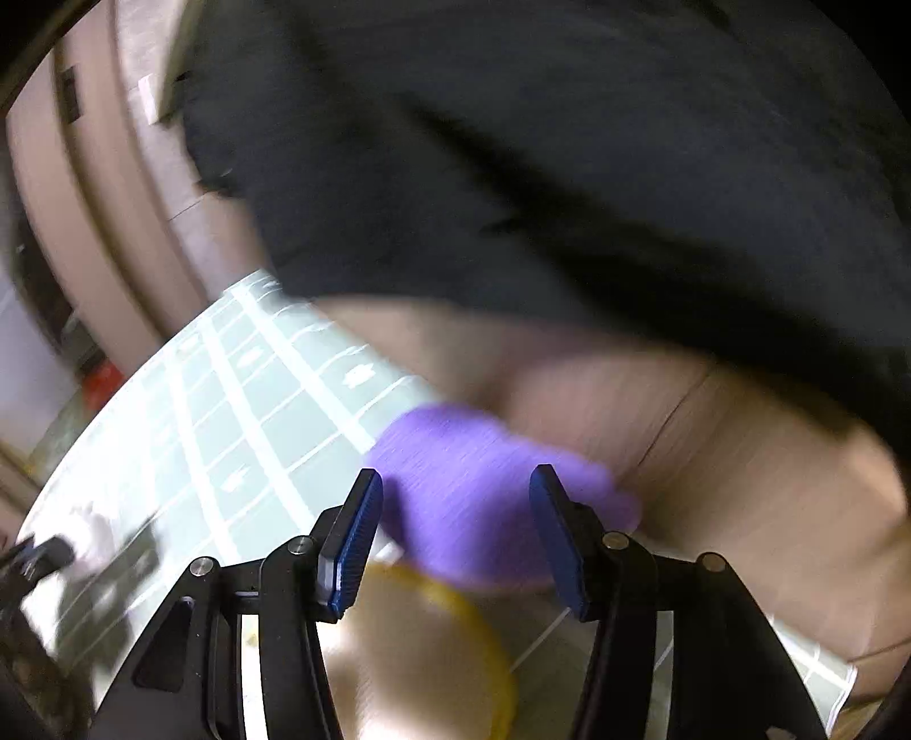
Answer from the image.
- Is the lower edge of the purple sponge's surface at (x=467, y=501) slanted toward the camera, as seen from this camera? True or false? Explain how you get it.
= Normal (right, down, forward): (-0.23, -0.58, -0.78)
Result: true
